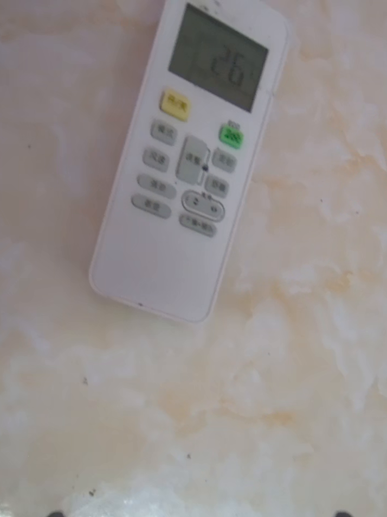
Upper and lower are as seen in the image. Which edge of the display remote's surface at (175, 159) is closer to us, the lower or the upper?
Lower
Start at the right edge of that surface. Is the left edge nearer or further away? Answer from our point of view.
Nearer
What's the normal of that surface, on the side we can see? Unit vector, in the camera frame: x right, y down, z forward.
(0.27, -0.07, -0.96)
